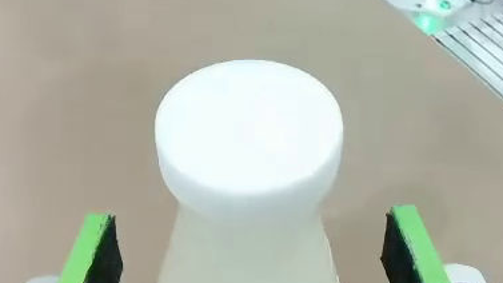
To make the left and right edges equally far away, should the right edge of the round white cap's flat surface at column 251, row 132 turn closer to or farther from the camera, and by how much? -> Turn it 1° farther from the camera
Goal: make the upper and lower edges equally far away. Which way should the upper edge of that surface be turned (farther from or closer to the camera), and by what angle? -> Turn it 41° closer to the camera
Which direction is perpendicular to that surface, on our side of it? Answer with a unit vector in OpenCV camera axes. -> x=-0.02, y=-0.65, z=-0.76
